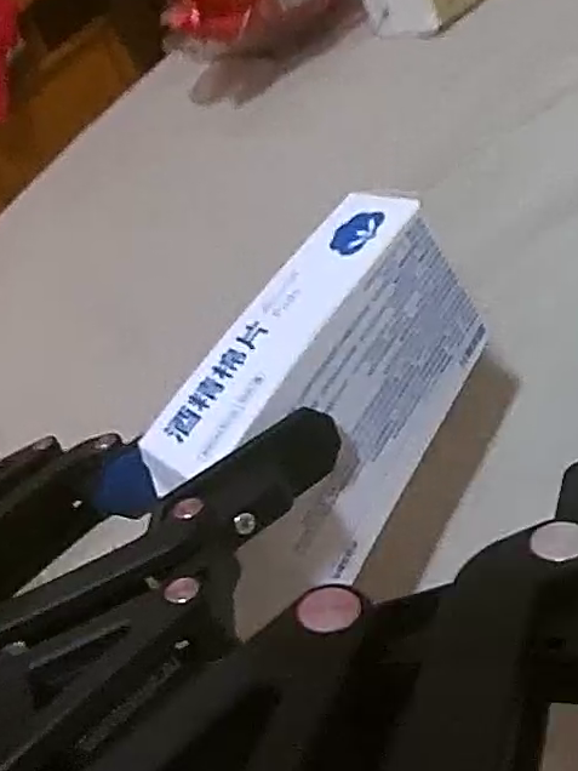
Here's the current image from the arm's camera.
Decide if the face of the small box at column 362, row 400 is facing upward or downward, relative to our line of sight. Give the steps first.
Normal (right, down, forward): x=0.57, y=0.22, z=-0.79
Result: down
